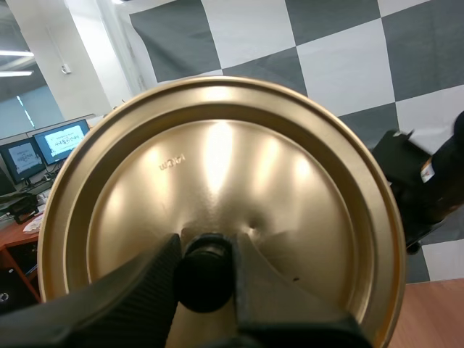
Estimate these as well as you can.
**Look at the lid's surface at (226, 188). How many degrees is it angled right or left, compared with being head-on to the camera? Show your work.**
Normal (right, down, forward): [-0.10, -0.04, -0.99]
Result: left by 7°

